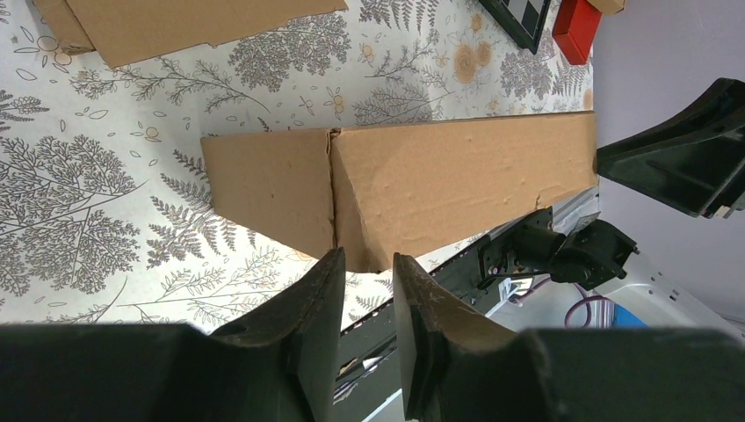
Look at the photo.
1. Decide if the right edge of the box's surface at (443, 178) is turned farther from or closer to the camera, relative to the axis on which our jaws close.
farther
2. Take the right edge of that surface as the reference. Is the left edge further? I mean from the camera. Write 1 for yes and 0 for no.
0
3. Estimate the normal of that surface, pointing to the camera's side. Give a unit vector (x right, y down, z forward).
[0.65, 0.06, -0.76]
